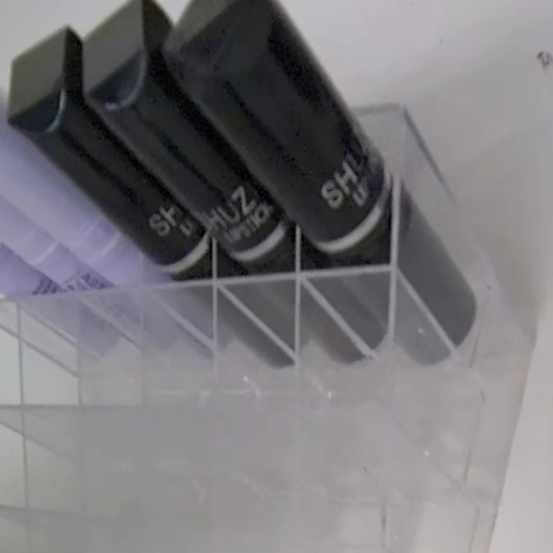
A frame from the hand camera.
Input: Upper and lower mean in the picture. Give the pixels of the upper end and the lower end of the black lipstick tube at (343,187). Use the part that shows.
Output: (180,16) and (476,326)
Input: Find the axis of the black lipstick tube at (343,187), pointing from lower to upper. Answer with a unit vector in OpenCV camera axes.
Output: x=-0.71, y=-0.48, z=-0.52
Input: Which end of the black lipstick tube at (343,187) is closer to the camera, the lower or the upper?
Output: Upper.
